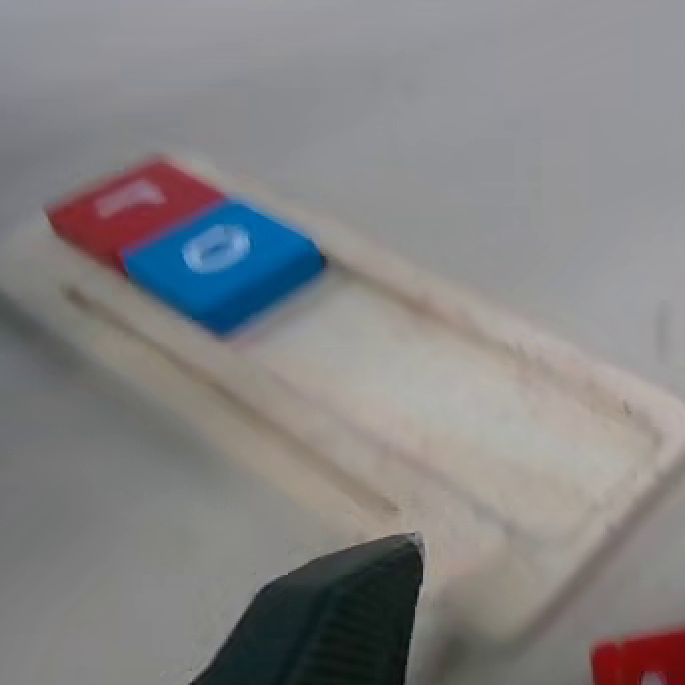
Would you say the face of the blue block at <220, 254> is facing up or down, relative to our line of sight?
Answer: up
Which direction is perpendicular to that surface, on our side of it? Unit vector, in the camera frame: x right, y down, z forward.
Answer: (-0.23, -0.74, -0.63)
